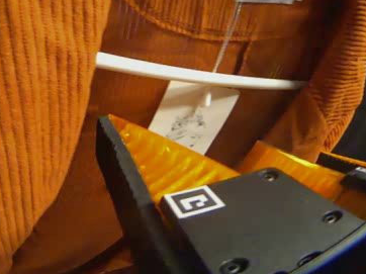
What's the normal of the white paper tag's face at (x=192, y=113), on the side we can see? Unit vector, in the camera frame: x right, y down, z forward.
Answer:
[0.43, 0.53, -0.73]
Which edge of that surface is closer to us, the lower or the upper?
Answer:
Upper.
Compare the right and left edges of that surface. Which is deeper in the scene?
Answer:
Right.
